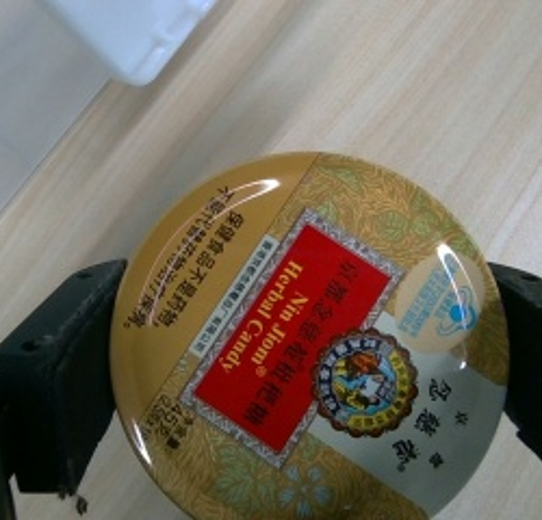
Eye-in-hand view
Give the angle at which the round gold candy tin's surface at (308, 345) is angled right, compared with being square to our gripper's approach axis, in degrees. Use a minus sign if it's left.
1
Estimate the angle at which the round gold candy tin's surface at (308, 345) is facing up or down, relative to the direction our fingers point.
23 degrees up
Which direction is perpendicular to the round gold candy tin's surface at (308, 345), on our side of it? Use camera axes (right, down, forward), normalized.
x=0.04, y=-0.10, z=-0.99
